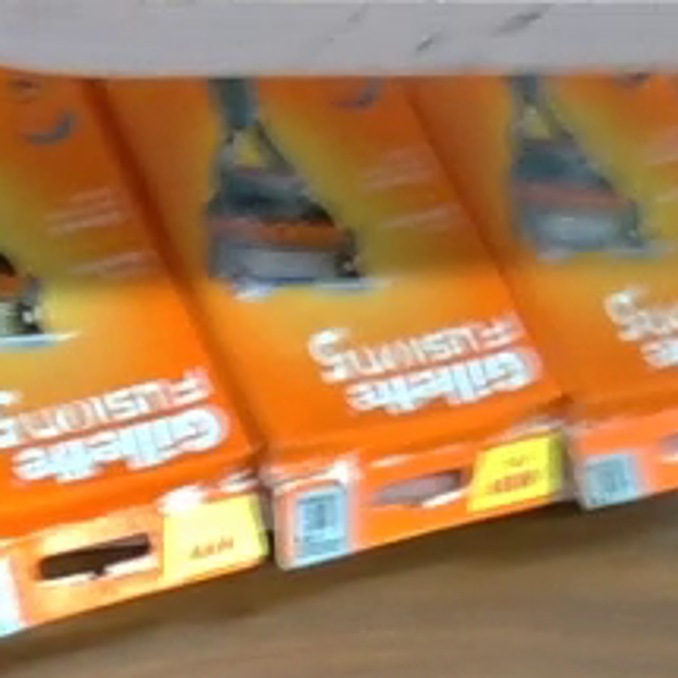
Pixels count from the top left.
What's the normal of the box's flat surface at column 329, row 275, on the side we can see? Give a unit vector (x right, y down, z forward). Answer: [0.39, -0.59, -0.71]
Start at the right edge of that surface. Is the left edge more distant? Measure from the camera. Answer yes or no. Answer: No.
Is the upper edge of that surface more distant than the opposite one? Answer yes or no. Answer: Yes.
